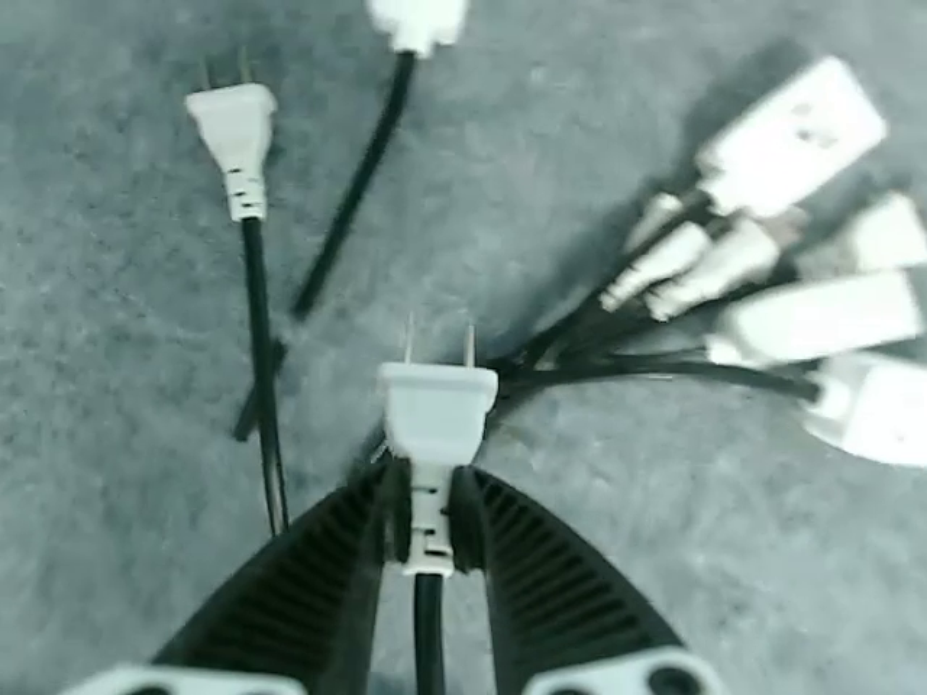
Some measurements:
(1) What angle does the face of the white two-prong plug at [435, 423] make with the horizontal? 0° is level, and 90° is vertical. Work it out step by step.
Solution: Normal (right, down, forward): x=-0.01, y=-0.23, z=-0.97
Up: x=0.03, y=0.03, z=-1.00
Result: 15 degrees.
